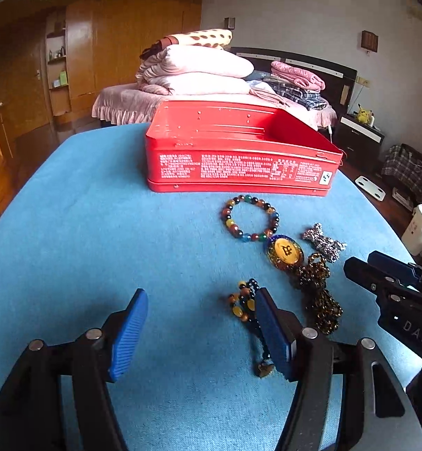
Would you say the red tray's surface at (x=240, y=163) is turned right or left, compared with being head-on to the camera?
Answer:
right
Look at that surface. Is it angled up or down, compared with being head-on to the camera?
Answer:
down
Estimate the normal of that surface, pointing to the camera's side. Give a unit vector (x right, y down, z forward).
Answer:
x=0.11, y=0.68, z=-0.73
